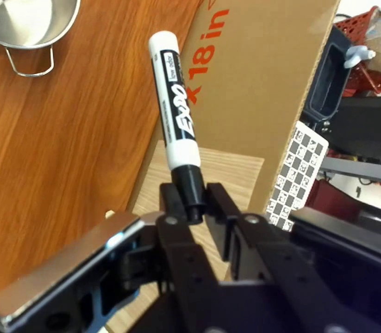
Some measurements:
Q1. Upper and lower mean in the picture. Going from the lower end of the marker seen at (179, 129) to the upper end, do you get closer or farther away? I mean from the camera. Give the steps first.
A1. Ends: upper (160, 31); lower (197, 222)
Axis, lower to upper (right, down, forward): (-0.18, -0.93, 0.33)
Result: Farther away

